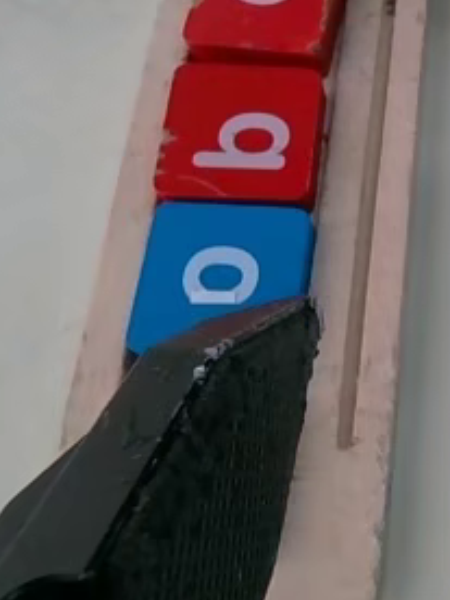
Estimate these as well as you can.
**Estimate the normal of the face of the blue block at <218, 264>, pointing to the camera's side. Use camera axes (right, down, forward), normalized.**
x=-0.28, y=-0.34, z=-0.90

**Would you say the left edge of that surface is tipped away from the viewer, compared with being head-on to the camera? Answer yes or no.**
yes

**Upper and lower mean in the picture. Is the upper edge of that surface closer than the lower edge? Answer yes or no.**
no

